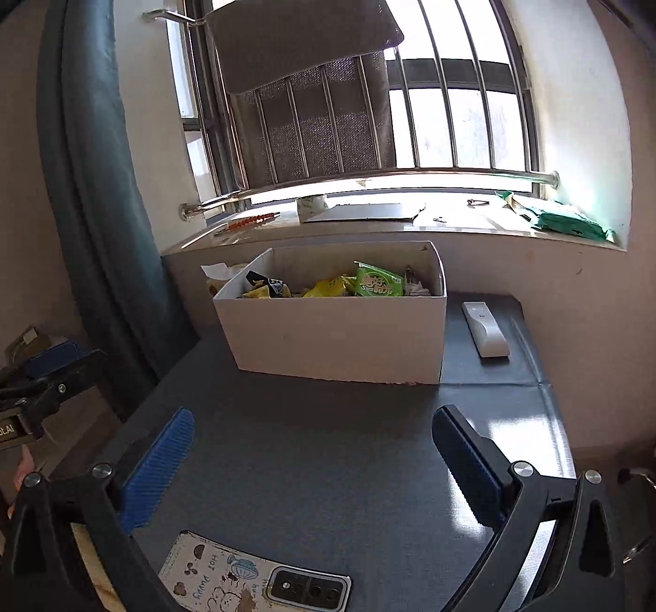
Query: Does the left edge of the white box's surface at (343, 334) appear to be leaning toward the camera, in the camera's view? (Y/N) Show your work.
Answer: Normal (right, down, forward): x=-0.25, y=0.49, z=-0.84
Result: N
